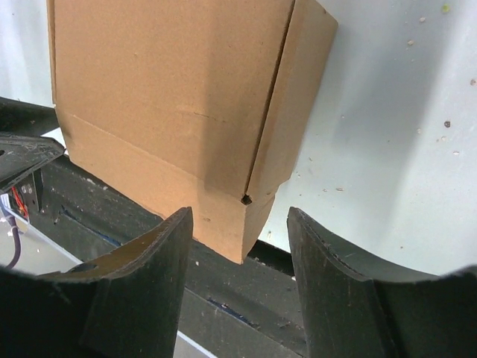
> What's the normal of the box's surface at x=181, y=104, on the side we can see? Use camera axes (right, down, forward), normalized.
x=-0.54, y=0.29, z=-0.79
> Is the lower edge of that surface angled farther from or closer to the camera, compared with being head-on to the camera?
farther from the camera
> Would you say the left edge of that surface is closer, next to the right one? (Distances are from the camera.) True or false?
false
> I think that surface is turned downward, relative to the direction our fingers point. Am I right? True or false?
false
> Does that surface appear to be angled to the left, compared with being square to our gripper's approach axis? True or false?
true
